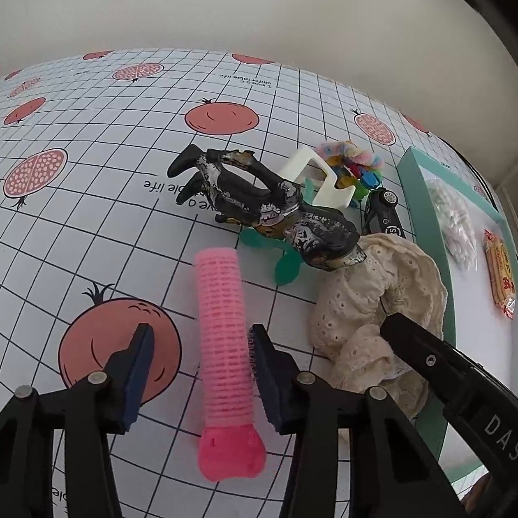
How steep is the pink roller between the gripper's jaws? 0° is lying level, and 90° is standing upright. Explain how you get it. Ends: upper column 215, row 248; lower column 233, row 480
Axis, lower to upper (right, down, forward): x=-0.16, y=-0.89, z=0.42
Up: x=0.21, y=-0.44, z=-0.87
Result: 1°.
